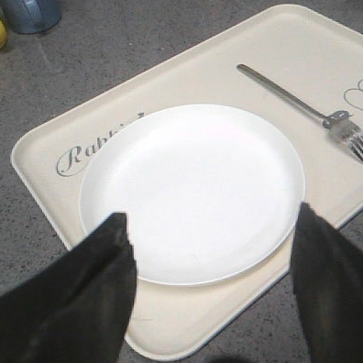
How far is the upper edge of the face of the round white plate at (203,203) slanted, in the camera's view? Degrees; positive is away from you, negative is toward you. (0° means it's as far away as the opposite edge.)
35
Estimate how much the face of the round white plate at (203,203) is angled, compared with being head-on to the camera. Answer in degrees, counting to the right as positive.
-8
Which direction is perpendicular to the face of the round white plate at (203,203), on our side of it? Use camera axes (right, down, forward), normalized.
[-0.15, -0.61, -0.78]
